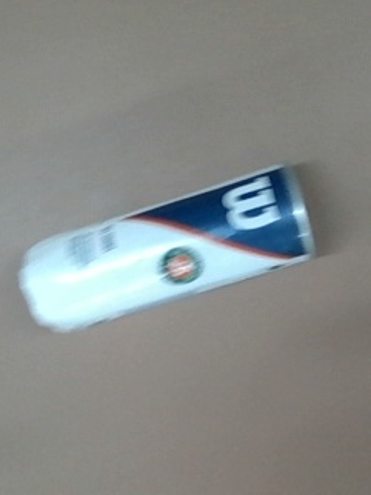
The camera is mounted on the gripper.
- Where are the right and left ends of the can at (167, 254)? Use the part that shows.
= (306, 211) and (25, 299)
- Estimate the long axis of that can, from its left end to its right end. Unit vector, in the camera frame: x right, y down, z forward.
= (0.94, -0.30, -0.16)
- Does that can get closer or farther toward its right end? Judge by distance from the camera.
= Closer.
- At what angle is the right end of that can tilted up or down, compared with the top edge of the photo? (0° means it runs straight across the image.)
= 17 deg up.
